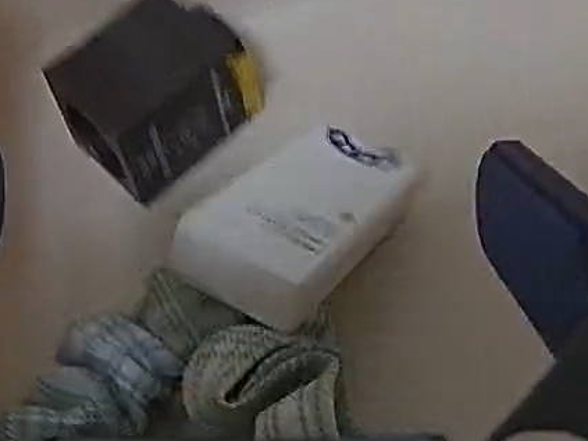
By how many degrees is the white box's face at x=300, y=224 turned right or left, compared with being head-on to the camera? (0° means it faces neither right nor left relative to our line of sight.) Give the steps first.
Normal (right, down, forward): (0.04, -0.70, -0.71)
Result: 4 degrees right
